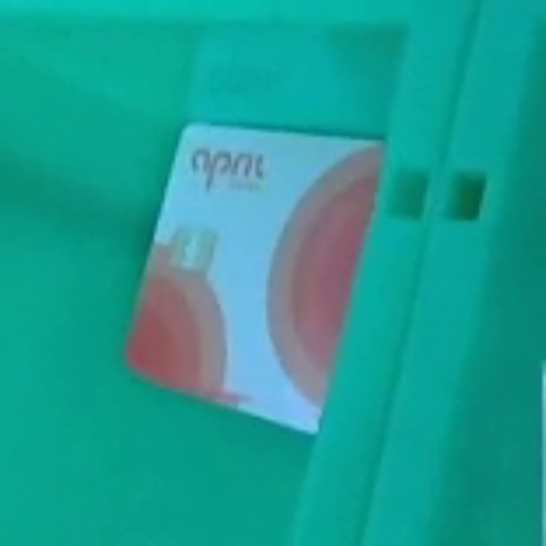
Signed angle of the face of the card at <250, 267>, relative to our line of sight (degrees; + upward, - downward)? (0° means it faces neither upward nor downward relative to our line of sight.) 12
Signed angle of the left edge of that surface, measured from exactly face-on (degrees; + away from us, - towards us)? 35
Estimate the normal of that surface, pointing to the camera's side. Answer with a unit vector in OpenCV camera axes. (-0.56, -0.17, -0.81)
